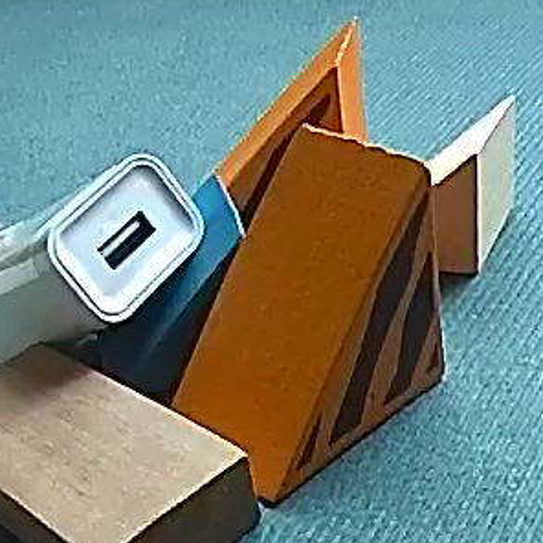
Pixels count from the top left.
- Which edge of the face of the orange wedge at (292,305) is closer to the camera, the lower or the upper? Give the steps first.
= Normal (right, down, forward): (-0.62, -0.30, -0.73)
Result: lower
